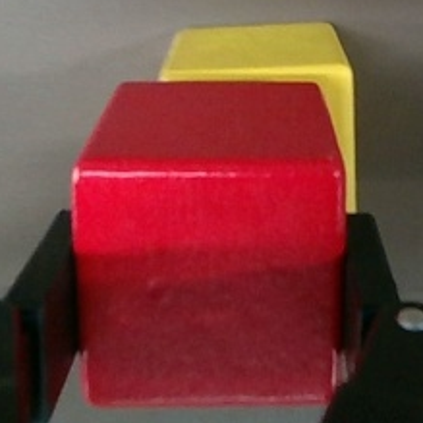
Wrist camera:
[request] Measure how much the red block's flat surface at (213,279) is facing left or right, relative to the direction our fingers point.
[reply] Right by 1°.
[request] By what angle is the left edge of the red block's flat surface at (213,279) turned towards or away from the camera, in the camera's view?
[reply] Away by 3°.
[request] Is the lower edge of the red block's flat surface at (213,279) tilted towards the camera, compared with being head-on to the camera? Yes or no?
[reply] No.
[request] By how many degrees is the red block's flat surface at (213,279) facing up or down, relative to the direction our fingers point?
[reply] 0°.
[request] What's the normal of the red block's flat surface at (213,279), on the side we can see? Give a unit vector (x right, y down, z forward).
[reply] [-0.05, 0.39, -0.92]
